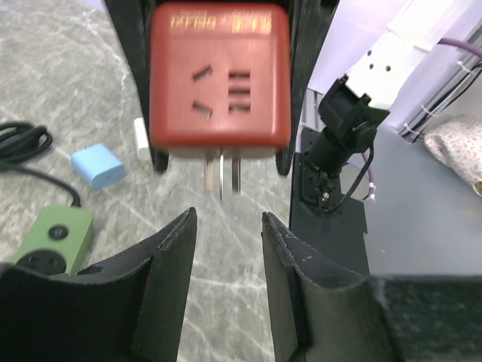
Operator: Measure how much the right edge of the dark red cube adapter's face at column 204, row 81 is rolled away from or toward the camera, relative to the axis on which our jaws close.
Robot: away from the camera by 3 deg
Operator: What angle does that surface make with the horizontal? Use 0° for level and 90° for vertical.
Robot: 47 deg
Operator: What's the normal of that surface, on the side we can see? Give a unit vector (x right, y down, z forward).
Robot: [0.04, 0.03, -1.00]
